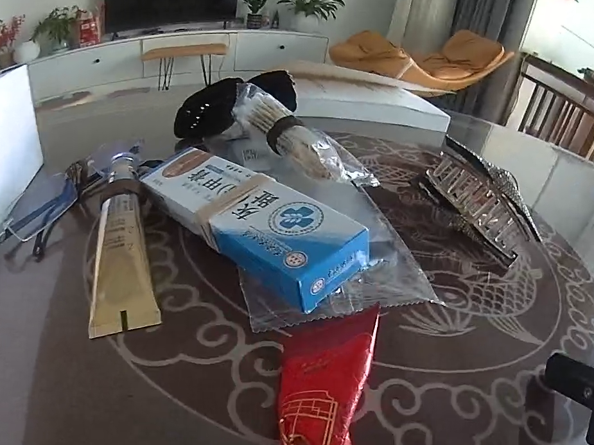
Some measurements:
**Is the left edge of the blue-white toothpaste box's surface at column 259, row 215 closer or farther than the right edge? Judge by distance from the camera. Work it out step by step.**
Normal (right, down, forward): [-0.14, -0.76, -0.64]
Result: farther

